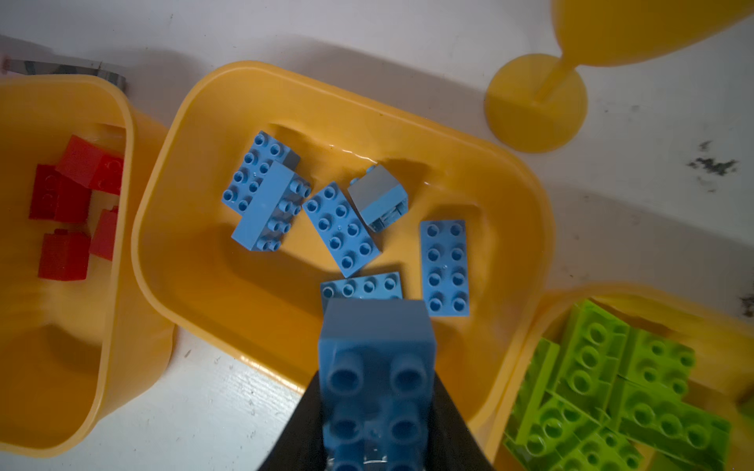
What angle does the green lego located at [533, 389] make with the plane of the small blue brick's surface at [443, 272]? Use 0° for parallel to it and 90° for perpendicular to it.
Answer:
0 degrees
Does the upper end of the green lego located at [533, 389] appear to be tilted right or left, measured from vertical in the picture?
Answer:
right
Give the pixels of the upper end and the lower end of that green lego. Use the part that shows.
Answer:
[550, 340] and [514, 442]
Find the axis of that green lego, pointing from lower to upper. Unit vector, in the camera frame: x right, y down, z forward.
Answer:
[0.37, -0.93, 0.01]
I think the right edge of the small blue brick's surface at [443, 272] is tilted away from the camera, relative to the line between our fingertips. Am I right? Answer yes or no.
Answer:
no
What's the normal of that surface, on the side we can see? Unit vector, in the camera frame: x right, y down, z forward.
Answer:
[-0.13, -0.06, -0.99]
